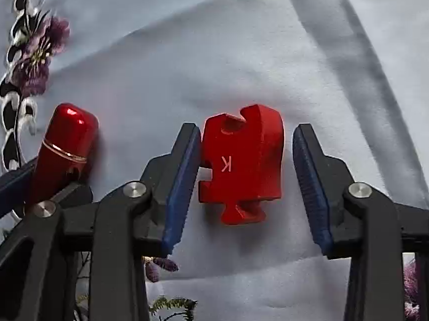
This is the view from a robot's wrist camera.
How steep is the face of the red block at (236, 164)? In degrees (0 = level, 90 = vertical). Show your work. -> Normal (right, down, forward): [-0.48, -0.01, -0.88]
Up: [-0.28, -0.01, -0.96]
Result: 12°
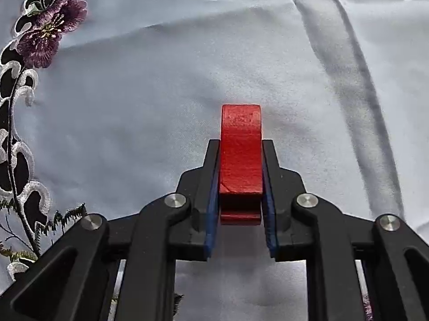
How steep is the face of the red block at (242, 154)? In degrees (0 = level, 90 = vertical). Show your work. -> Normal (right, down, forward): [-0.11, -0.29, -0.95]
Up: [-0.08, -0.09, -0.99]
Result: 12°
